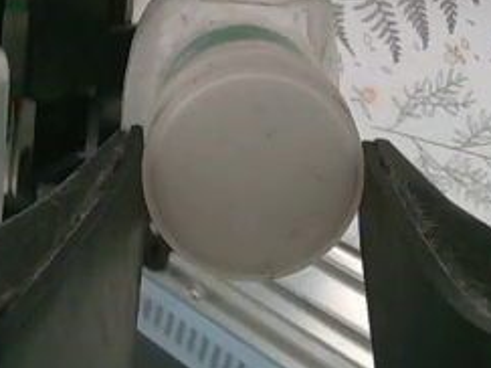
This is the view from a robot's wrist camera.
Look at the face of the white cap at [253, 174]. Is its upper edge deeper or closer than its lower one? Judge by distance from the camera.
Closer
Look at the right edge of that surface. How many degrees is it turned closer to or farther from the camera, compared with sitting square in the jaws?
4° farther
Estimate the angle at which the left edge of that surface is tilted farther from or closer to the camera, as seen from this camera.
3° closer
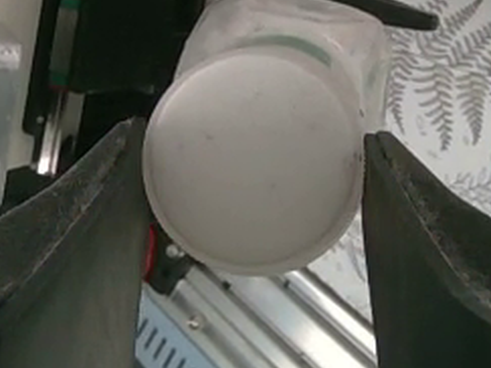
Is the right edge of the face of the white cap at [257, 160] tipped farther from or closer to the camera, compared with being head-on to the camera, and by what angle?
3° closer
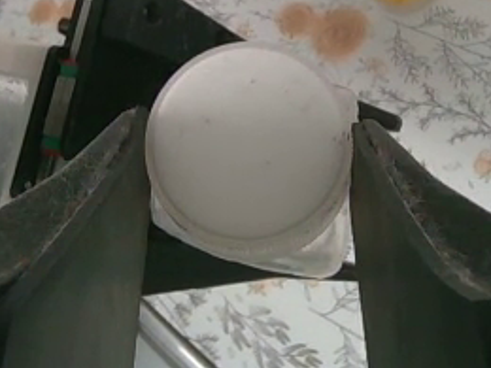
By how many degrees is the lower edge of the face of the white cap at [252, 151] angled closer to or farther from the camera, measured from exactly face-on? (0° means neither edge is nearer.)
5° farther
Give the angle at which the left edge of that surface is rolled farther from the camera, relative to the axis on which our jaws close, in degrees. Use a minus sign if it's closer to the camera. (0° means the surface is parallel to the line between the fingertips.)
3
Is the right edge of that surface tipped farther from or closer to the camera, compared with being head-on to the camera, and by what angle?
4° closer
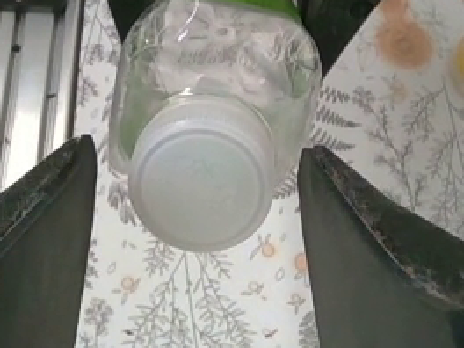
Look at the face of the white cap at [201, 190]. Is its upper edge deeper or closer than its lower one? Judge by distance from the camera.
Closer
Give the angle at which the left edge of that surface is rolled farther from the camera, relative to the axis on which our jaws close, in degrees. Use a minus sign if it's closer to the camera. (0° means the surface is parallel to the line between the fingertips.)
1
